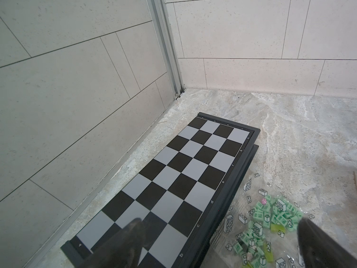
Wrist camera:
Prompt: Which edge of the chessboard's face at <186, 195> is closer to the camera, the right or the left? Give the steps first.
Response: Normal (right, down, forward): [-0.24, -0.75, -0.62]
Result: Right.

